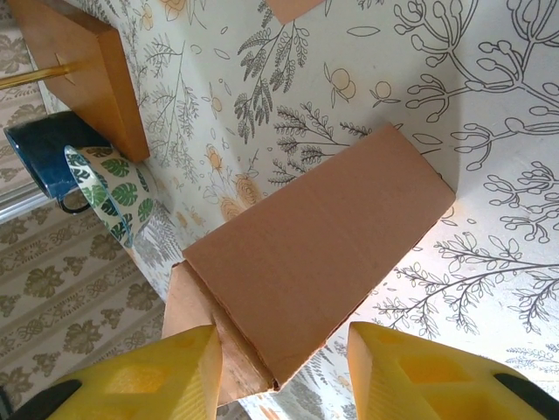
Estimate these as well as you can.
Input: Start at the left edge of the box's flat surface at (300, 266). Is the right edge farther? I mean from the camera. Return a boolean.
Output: True
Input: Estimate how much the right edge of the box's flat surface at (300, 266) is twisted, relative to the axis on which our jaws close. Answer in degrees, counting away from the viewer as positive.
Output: 17
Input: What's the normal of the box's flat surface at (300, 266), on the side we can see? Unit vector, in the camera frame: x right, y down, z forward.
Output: (0.28, -0.44, -0.85)
